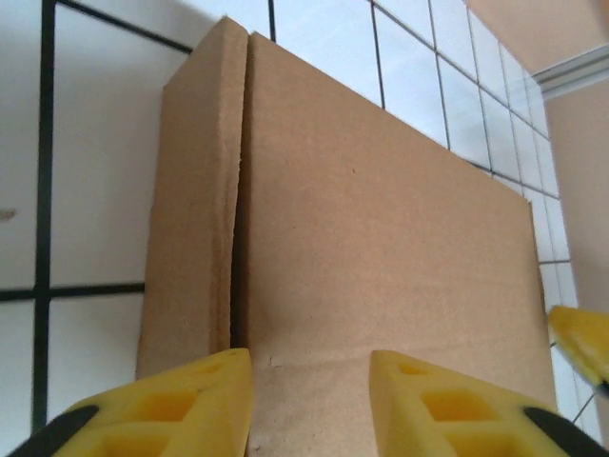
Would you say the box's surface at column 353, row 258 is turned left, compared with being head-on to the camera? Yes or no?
no
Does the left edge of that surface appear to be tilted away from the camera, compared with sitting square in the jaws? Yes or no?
no
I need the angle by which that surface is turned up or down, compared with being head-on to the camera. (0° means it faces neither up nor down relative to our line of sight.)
up by 10 deg
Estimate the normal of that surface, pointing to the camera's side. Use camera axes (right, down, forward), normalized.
[0.69, -0.16, -0.70]
